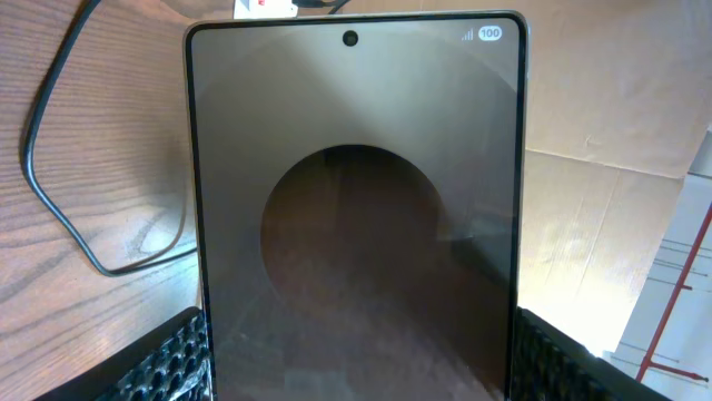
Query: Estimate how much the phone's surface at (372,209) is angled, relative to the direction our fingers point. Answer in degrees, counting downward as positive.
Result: -17
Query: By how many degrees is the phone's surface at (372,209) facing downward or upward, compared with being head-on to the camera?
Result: down by 10°
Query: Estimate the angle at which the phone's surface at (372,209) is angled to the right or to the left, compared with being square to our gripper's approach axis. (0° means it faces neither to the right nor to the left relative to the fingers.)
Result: left by 2°
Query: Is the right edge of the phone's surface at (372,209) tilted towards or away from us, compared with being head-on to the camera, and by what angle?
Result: 0°
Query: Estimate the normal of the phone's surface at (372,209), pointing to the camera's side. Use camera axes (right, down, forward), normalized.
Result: [-0.04, 0.15, -0.99]
